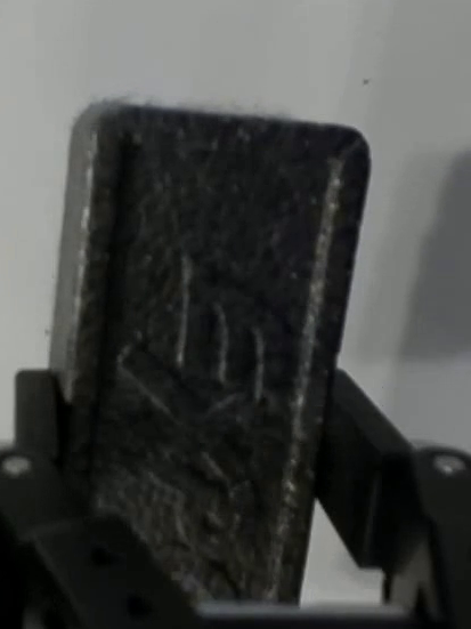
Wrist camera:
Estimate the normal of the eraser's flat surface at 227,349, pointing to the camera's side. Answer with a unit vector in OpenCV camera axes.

(0.24, 0.11, -0.96)

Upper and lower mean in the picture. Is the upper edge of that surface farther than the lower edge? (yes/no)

no

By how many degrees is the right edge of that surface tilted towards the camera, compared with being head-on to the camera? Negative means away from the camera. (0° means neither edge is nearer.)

-14

